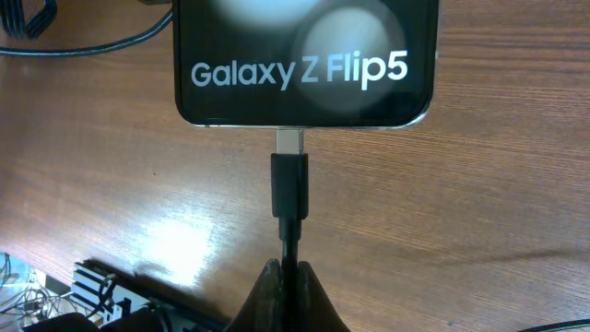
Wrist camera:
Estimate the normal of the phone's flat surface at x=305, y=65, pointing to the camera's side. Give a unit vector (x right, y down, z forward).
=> x=-0.28, y=0.11, z=-0.95
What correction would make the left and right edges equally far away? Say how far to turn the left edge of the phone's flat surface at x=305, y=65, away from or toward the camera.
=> Turn it toward the camera by 15°
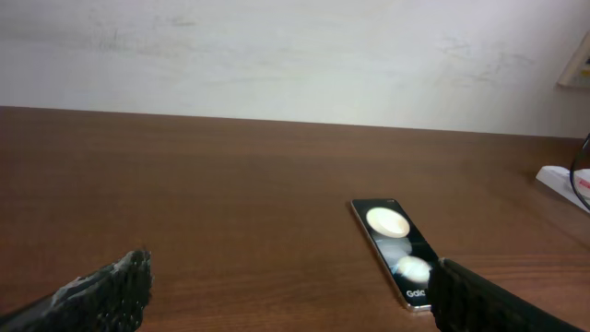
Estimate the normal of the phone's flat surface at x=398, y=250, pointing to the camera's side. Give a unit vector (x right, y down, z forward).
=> x=0.13, y=-0.85, z=-0.52
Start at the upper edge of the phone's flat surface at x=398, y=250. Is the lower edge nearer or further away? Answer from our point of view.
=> Nearer
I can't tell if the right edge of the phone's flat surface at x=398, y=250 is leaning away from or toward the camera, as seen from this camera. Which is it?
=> Away
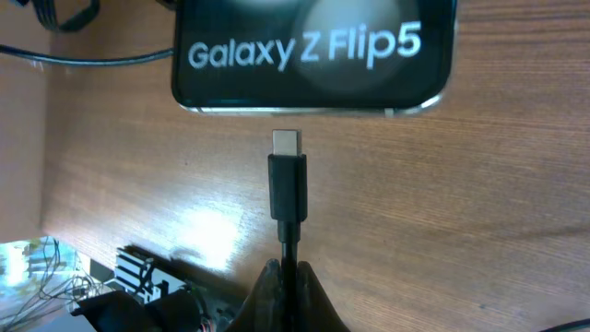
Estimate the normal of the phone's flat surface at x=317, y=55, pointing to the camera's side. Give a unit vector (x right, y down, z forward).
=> x=-0.37, y=-0.02, z=-0.93
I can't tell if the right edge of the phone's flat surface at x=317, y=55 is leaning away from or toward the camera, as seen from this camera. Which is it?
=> Toward
